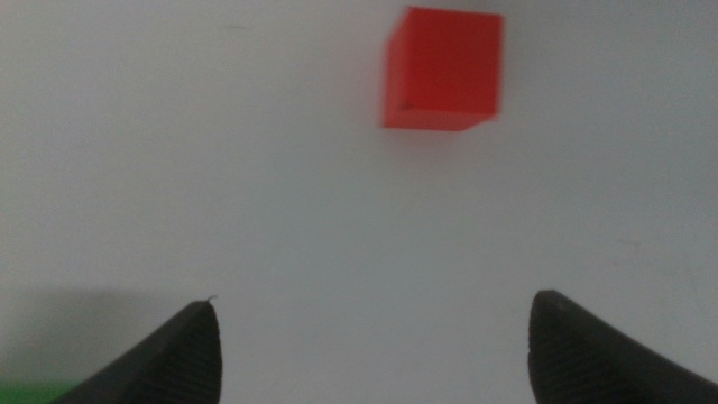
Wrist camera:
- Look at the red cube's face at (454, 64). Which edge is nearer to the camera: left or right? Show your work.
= Normal (right, down, forward): (0.09, 0.08, -0.99)
Result: The left edge.
